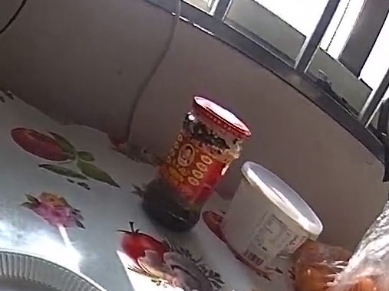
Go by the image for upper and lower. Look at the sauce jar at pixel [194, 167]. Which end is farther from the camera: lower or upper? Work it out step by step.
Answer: Ends: lower [159, 225]; upper [227, 110]
Axis, upper to lower (right, down, forward): x=-0.51, y=0.83, z=0.23
Result: The lower end
